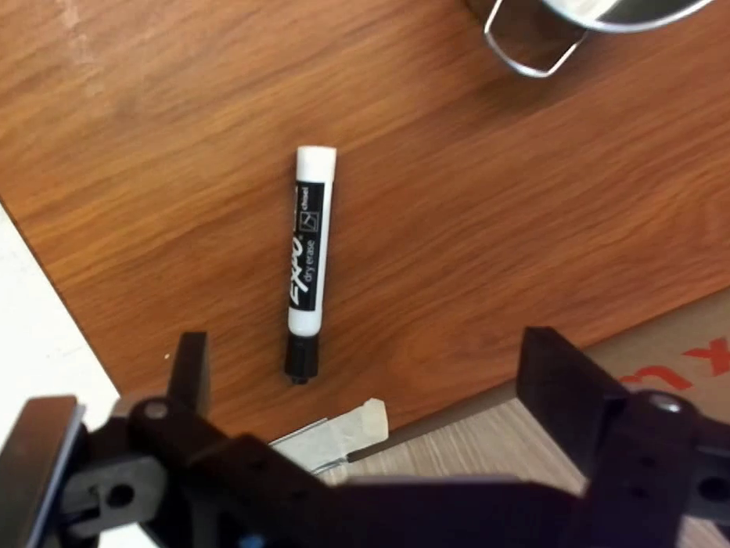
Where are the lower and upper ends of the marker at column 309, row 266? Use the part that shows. column 301, row 384 and column 317, row 147
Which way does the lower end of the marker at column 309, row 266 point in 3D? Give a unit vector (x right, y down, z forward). (-0.09, 0.96, 0.26)
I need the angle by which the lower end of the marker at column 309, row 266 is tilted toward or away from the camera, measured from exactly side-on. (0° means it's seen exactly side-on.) Away by 15 degrees.
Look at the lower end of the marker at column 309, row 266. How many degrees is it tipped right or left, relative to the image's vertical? Left by 4 degrees.
